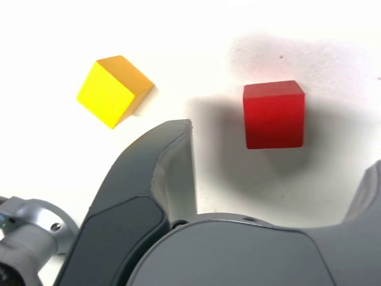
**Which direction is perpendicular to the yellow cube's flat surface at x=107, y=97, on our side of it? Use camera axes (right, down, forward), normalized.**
(-0.21, 0.45, -0.87)

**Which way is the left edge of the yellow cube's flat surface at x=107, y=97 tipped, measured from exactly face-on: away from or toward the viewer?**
Away

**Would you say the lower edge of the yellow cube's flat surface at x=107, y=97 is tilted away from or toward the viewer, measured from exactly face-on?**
Away

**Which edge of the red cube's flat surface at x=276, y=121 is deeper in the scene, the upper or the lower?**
Lower

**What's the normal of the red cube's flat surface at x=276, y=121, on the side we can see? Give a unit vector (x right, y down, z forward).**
(-0.21, 0.46, -0.86)

